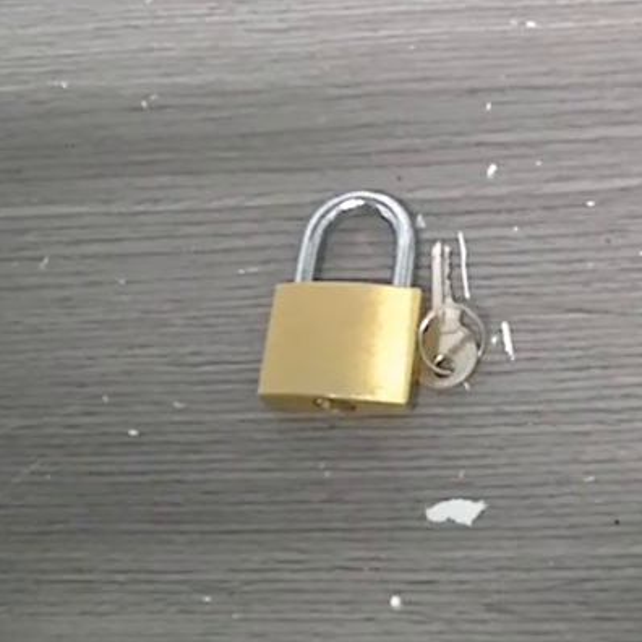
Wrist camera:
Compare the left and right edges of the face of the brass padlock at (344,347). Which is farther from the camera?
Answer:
Left
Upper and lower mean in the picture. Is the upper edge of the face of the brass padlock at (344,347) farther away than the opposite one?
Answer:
Yes
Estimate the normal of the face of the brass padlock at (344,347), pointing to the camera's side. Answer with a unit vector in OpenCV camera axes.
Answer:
(-0.30, -0.38, -0.87)
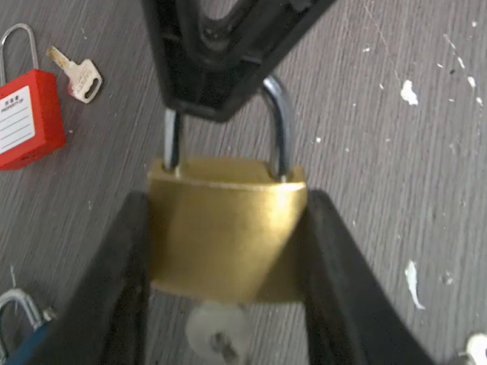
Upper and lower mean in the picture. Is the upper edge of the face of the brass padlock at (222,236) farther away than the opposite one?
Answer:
No
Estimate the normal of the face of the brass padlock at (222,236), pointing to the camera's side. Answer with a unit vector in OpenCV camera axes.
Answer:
(-0.05, 0.49, -0.87)
